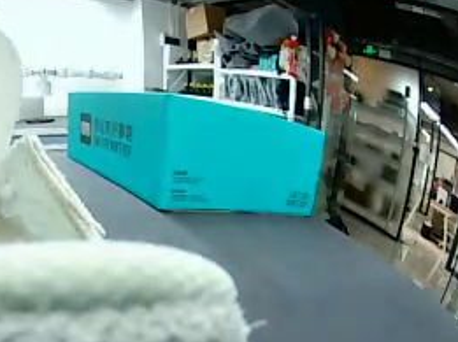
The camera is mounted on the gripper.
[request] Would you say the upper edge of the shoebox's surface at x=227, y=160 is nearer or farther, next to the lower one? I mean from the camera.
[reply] Nearer
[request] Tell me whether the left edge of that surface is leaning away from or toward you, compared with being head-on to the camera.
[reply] Toward
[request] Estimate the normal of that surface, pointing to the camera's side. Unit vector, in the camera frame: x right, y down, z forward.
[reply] (0.63, 0.24, -0.74)
